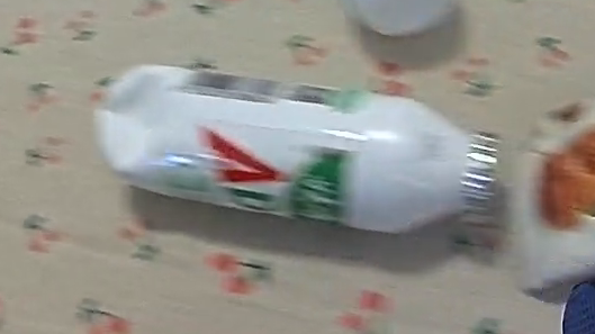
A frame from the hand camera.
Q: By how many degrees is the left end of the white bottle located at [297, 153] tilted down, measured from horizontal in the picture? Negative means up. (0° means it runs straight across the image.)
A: -10
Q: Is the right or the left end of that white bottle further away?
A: Left.
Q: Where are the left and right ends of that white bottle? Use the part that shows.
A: [95, 117] and [499, 186]
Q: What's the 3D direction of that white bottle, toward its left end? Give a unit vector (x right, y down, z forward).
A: (-0.96, -0.17, 0.23)
